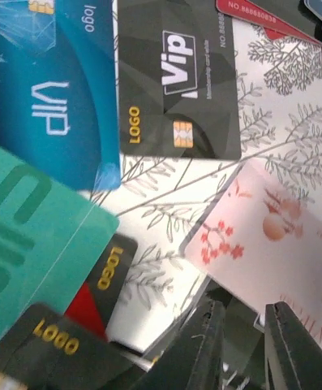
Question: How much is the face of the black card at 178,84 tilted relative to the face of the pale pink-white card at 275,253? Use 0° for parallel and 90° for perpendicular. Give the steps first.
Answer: Normal (right, down, forward): x=0.23, y=-0.15, z=-0.96
Other normal: x=0.25, y=-0.15, z=-0.96
Result: 1 deg.

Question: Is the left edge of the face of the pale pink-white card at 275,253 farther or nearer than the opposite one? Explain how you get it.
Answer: Normal (right, down, forward): x=0.25, y=-0.15, z=-0.96
Result: Nearer.

